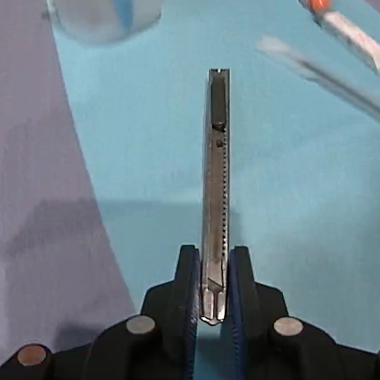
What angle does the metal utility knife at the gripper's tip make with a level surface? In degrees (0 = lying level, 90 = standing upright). 2 deg.
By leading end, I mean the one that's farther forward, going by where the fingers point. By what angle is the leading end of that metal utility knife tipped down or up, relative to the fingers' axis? Up by 43 deg.
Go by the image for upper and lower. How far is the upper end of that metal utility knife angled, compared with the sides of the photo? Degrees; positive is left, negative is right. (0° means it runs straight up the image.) -1
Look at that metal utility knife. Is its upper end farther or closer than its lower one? Farther.
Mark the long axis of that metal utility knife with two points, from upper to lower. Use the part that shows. (218, 68) and (214, 326)
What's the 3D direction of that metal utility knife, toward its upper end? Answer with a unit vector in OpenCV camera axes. x=0.05, y=-0.88, z=0.47
